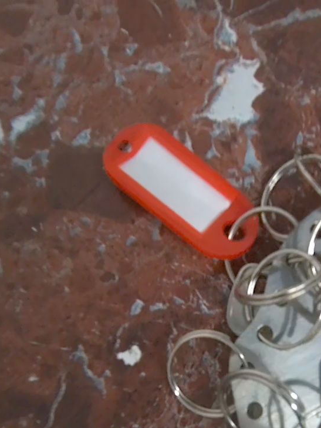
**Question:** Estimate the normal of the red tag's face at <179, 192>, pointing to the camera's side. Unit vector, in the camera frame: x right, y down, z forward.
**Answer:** (-0.16, -0.39, -0.91)

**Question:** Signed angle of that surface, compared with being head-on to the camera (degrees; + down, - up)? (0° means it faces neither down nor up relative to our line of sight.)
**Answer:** -26

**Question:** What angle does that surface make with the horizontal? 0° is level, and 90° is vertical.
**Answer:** 0°.

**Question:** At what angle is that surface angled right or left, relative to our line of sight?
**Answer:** 8° left.

